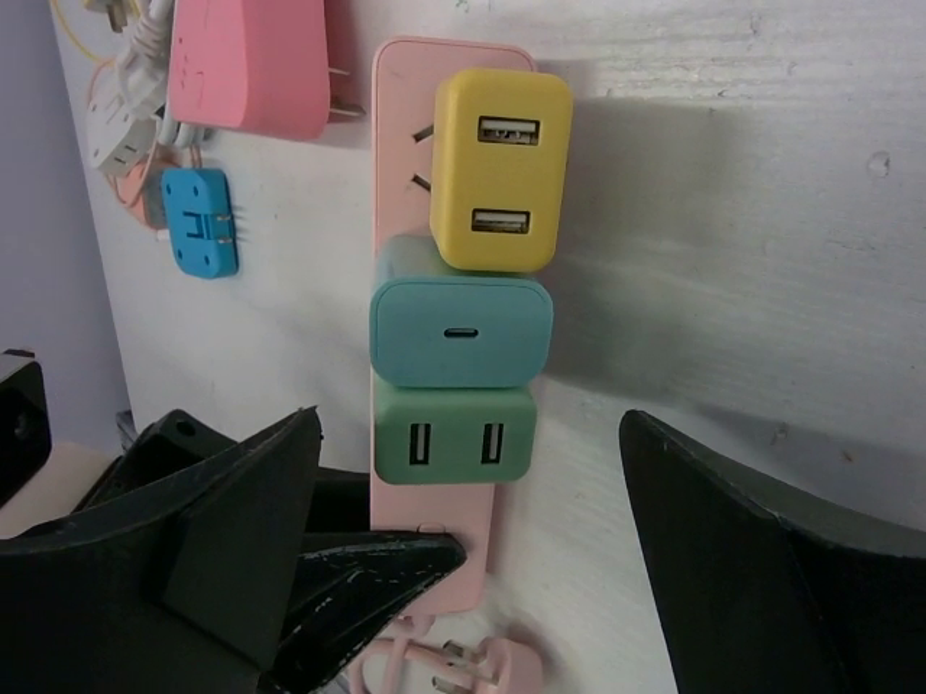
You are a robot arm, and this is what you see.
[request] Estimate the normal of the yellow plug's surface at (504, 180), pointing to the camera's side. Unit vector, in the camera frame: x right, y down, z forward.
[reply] [0.07, 0.36, -0.93]
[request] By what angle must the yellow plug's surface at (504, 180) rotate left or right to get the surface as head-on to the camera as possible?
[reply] turn it 8° left
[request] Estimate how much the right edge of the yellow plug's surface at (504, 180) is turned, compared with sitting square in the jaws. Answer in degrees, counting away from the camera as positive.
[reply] 5
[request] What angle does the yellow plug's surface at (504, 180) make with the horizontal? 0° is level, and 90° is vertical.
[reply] 49°
